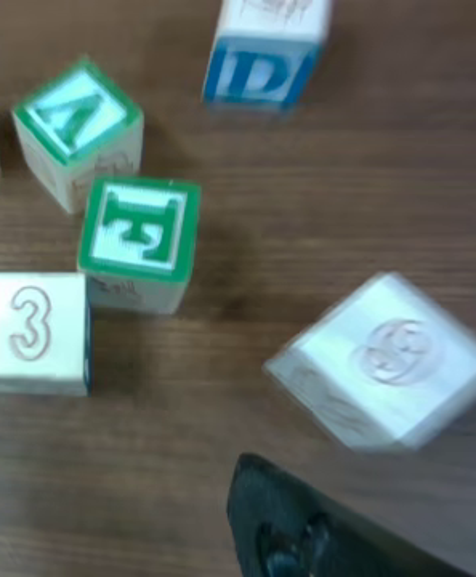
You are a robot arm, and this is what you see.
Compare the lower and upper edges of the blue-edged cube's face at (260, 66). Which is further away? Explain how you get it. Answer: Normal (right, down, forward): x=-0.16, y=0.90, z=-0.39
Result: the lower edge
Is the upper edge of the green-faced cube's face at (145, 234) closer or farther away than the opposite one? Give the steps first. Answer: Normal (right, down, forward): x=0.16, y=-0.29, z=-0.94
Result: farther away
